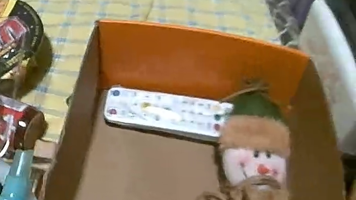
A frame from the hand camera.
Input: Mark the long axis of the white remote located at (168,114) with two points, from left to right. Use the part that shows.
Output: (104,104) and (230,125)
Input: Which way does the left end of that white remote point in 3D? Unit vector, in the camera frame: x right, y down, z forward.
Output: [-0.99, -0.13, -0.08]
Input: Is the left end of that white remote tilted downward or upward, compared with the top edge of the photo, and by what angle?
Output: Upward by 10 degrees
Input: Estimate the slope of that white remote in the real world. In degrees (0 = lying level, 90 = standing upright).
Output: 2 degrees
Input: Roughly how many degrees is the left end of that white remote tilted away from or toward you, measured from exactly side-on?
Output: Toward me by 3 degrees
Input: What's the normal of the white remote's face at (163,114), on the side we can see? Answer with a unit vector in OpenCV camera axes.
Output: [0.14, -0.57, -0.81]
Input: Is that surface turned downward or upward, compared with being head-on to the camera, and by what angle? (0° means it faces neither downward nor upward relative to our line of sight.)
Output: Upward by 32 degrees
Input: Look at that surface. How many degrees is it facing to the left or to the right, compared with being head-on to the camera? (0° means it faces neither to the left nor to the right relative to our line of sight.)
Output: To the right by 7 degrees
